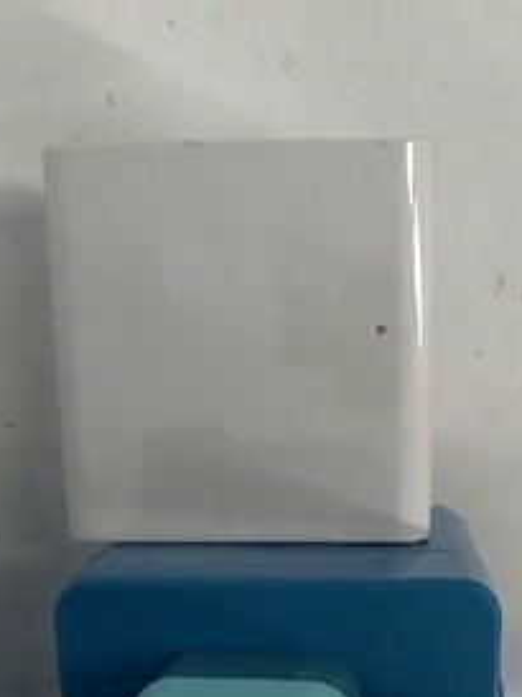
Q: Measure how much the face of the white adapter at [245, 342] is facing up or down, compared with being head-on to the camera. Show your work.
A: Normal (right, down, forward): [-0.01, -0.02, -1.00]
Result: up by 1 degree
